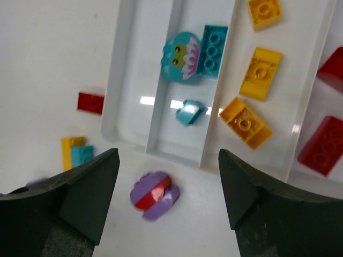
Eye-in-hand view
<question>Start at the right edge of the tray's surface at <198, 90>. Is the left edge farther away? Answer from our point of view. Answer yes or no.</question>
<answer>yes</answer>
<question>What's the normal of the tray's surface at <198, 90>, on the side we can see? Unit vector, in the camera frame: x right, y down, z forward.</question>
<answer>x=-0.35, y=0.07, z=-0.93</answer>
